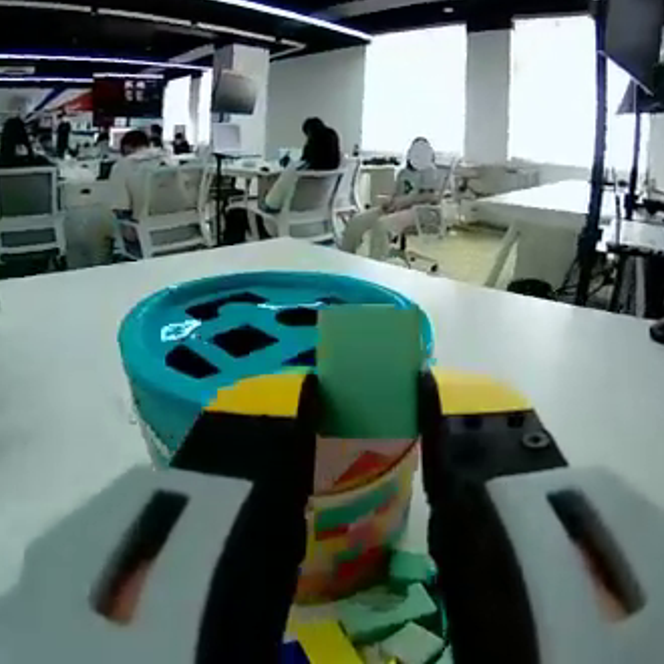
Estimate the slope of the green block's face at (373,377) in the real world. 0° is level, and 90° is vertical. 66 degrees.
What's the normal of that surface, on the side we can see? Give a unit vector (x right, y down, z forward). x=-0.11, y=0.03, z=-0.99
